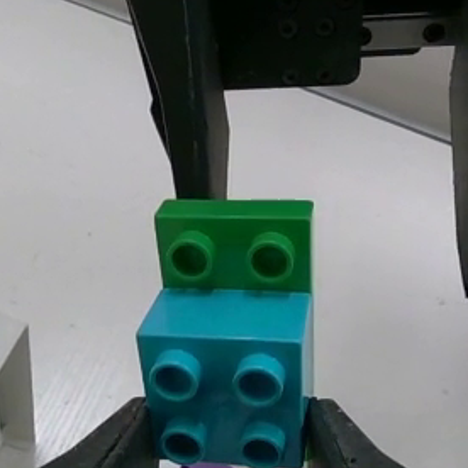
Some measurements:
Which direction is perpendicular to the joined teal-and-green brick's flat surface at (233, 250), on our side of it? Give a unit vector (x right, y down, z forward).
[-0.21, 0.25, -0.95]
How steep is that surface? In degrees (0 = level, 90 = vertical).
62°
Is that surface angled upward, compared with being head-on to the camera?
no
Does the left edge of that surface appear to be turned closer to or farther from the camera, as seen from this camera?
farther
